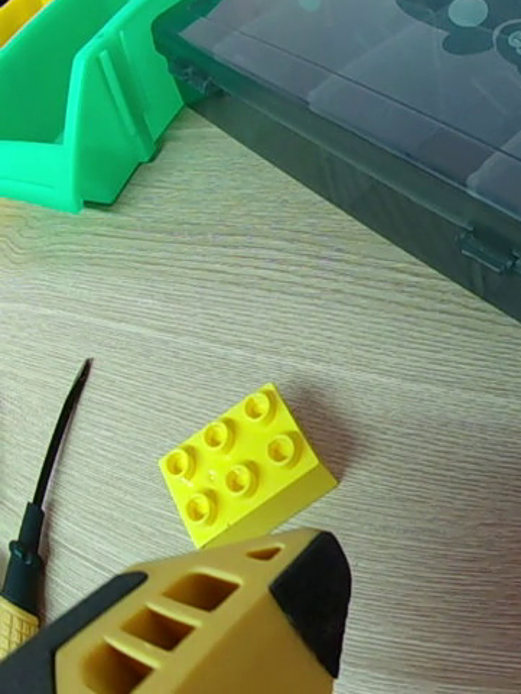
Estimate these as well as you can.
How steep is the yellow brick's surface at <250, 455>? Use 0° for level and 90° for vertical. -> 0°
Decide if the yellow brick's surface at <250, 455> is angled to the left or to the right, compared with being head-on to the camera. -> to the left
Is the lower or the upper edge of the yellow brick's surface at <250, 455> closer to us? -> the lower edge
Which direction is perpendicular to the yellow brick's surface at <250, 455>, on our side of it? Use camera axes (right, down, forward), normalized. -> x=-0.36, y=-0.52, z=-0.78
